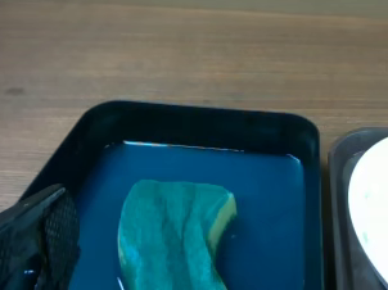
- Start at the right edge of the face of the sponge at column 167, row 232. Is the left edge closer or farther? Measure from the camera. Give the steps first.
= Normal (right, down, forward): (-0.08, -0.72, -0.68)
Result: Farther
